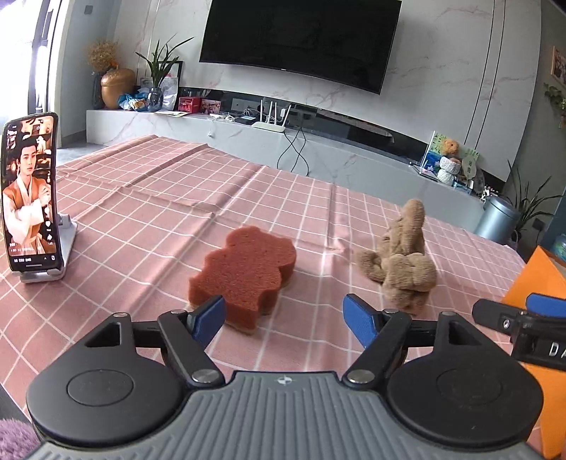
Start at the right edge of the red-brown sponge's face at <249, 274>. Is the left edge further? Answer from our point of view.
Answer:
no
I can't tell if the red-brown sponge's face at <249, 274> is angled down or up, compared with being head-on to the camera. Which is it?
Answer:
up
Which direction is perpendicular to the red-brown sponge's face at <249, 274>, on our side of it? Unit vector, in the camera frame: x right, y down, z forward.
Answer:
(0.19, -0.84, -0.51)
